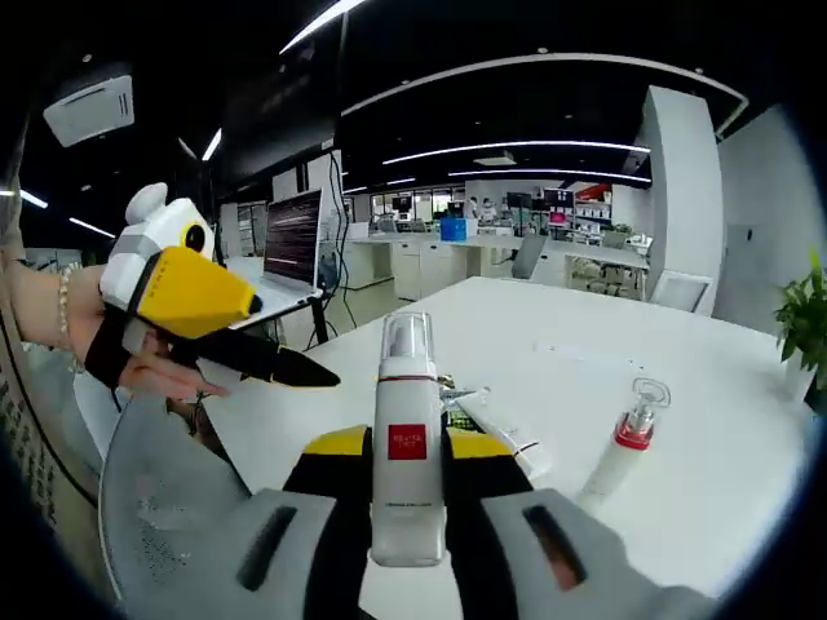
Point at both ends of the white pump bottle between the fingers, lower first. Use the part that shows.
<414, 567> and <404, 311>
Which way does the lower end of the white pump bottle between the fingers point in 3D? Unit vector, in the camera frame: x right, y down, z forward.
(0.04, 0.78, -0.63)
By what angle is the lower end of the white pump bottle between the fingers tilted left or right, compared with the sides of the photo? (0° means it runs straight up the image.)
2 deg right
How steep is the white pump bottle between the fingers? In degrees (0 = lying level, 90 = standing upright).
31 deg
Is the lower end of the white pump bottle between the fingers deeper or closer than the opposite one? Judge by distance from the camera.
closer
